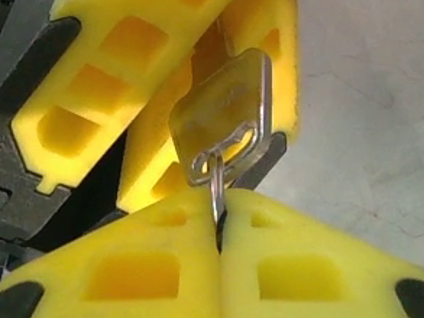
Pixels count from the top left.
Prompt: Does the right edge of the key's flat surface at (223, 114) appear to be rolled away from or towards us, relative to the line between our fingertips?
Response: Towards.

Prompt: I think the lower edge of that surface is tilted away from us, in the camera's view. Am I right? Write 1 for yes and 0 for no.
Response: 0

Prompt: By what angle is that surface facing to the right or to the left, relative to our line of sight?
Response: 42° left.

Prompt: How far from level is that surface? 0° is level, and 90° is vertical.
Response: 19°.

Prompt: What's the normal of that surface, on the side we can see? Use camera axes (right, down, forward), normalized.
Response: [-0.66, -0.19, -0.72]

